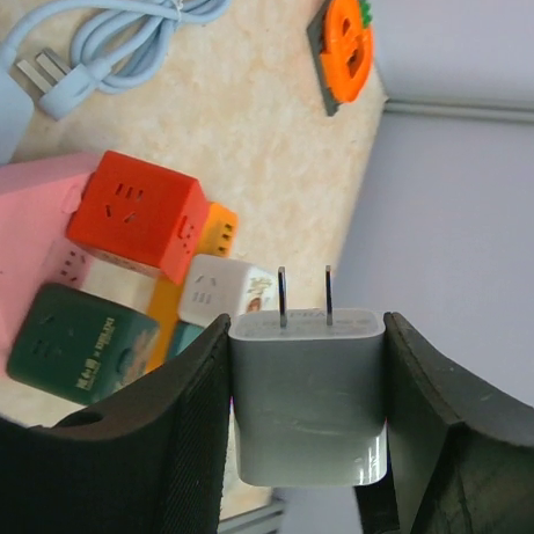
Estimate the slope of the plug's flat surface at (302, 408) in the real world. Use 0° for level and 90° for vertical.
65 degrees
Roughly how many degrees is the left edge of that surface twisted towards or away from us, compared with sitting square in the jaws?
away from us by 1 degree
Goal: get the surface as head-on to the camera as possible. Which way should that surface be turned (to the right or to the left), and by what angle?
turn it to the right by 2 degrees
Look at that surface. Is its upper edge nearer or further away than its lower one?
nearer
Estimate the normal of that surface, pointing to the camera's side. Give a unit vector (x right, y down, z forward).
(-0.10, 0.32, -0.94)
